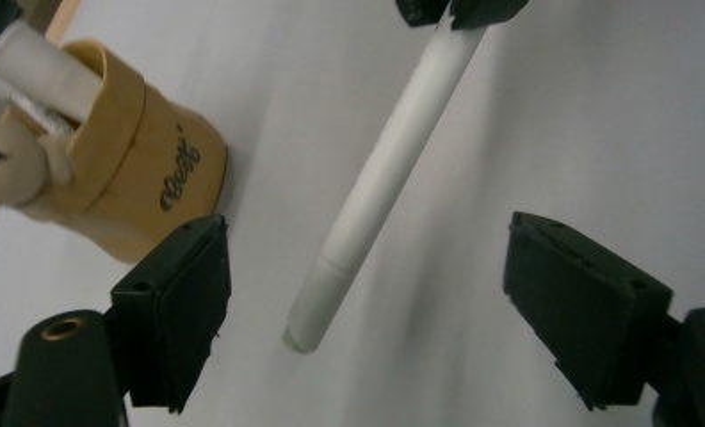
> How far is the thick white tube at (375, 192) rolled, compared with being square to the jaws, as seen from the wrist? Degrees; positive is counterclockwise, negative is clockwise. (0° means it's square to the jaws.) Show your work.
Ends: upper (463, 19); lower (295, 349)
Axis, lower to upper (right, down, forward): x=0.45, y=-0.89, z=-0.07
Fingers: x=-0.06, y=-0.30, z=0.95
Result: -27
